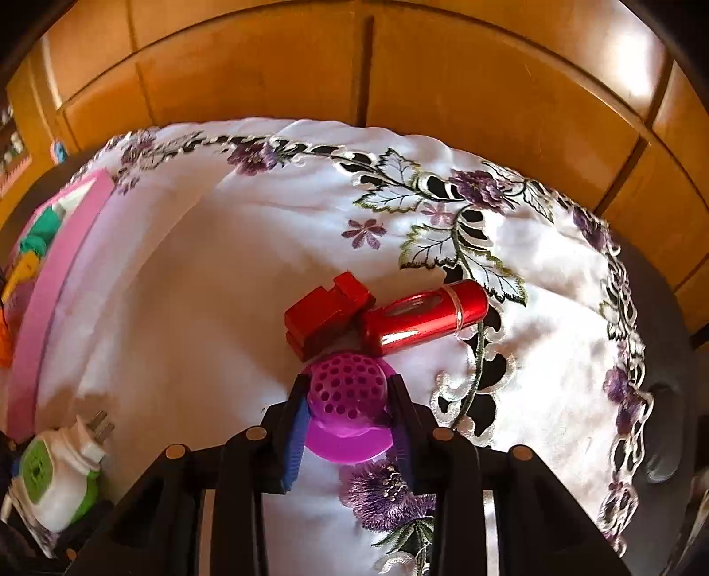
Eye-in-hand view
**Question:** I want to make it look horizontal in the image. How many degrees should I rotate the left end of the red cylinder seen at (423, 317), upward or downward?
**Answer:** turn it 20° up

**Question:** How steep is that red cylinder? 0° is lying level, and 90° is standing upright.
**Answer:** 5°

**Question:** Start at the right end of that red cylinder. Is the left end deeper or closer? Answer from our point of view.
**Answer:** closer

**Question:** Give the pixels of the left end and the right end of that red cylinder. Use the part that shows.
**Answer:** (360, 339) and (486, 294)

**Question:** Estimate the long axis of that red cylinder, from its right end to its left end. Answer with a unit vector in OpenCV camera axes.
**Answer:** (-0.94, 0.29, -0.16)

